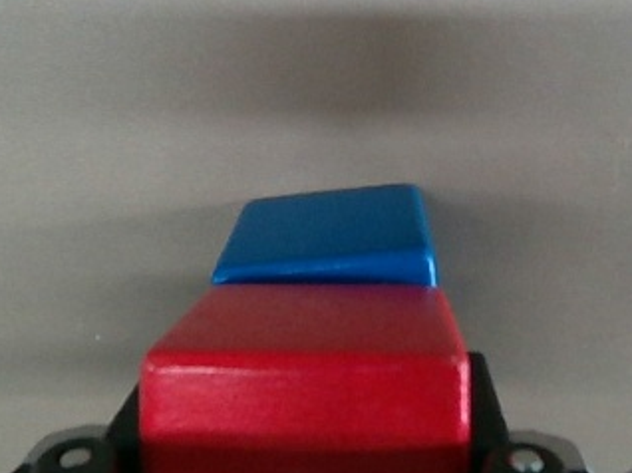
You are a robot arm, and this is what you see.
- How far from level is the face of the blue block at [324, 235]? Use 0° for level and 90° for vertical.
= 89 deg
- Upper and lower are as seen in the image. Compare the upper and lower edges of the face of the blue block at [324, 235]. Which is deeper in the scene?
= upper
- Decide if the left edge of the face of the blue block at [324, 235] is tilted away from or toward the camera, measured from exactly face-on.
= away
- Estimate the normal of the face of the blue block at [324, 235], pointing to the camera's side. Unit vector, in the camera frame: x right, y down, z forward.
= x=-0.10, y=-0.93, z=-0.36
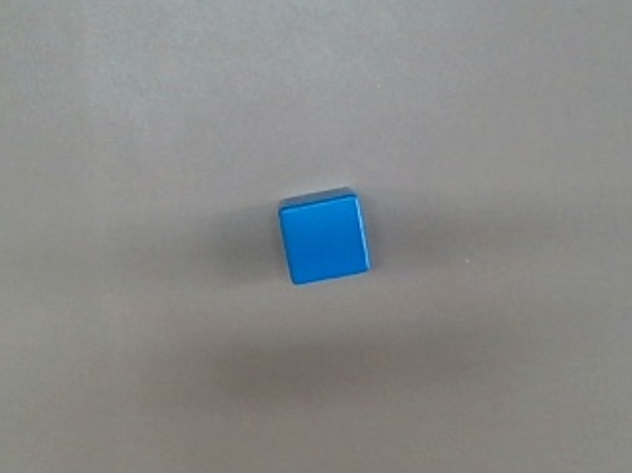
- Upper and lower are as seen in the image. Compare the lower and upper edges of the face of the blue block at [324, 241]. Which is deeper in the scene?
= lower
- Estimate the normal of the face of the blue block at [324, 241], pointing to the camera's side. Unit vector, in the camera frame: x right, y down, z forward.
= x=0.03, y=0.16, z=-0.99
